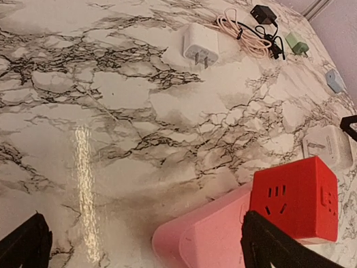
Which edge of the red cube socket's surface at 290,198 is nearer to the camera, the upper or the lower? lower
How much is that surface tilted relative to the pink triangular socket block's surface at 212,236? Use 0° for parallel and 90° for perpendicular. 87°
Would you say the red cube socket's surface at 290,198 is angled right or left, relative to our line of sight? left
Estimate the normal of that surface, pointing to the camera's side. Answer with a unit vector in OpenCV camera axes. x=-0.75, y=-0.44, z=-0.50
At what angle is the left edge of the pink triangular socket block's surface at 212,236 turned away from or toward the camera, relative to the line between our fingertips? toward by 30°
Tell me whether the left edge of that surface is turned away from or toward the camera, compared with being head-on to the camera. toward
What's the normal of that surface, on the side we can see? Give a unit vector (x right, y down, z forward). x=0.60, y=-0.27, z=-0.75
